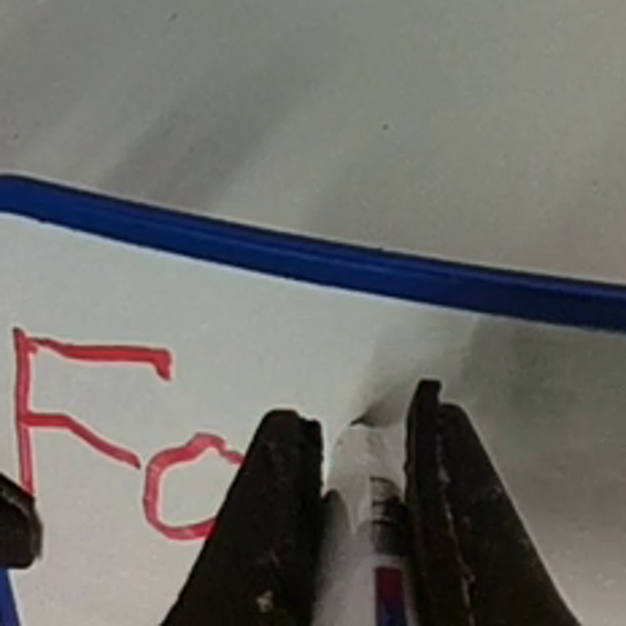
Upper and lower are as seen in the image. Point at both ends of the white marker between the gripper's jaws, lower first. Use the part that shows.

(367, 625) and (365, 422)

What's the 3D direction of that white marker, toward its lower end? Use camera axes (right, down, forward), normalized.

(-0.05, 0.43, -0.90)

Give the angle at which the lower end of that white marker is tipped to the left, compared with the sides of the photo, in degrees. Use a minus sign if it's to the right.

-1

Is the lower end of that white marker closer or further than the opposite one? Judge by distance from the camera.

Closer

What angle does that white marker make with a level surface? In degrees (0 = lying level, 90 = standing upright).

37 degrees

